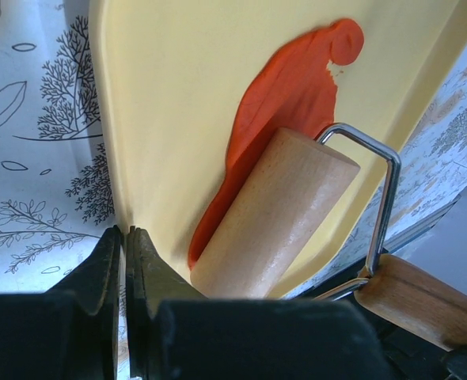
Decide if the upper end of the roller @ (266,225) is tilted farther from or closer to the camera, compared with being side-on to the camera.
closer to the camera

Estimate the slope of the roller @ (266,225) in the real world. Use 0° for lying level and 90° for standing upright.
2°

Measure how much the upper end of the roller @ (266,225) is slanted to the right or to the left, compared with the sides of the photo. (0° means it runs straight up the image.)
37° to the right

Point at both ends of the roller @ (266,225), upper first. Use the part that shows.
(326,145) and (210,299)

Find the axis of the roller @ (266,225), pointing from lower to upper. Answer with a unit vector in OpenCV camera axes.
[0.53, -0.82, -0.20]

